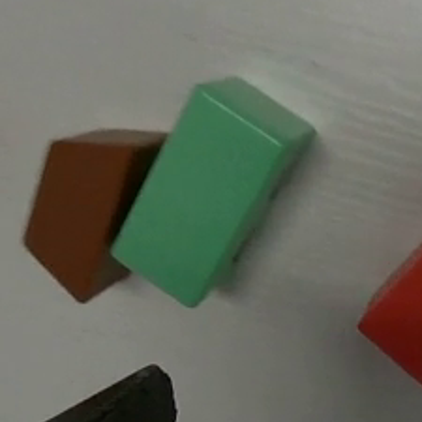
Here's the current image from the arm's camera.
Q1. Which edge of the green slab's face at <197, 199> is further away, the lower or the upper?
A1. Lower.

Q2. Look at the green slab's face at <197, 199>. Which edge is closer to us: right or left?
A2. Right.

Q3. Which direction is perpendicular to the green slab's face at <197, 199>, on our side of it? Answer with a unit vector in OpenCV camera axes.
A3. [-0.35, 0.23, -0.91]

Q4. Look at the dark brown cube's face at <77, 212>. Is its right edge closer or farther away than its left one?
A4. Closer.

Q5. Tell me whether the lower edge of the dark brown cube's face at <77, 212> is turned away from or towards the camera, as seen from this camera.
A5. Away.

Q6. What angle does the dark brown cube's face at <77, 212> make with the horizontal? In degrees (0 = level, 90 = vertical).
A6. 1°.

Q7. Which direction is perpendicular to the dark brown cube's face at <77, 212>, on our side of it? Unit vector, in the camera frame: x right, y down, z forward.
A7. [-0.35, 0.23, -0.91]

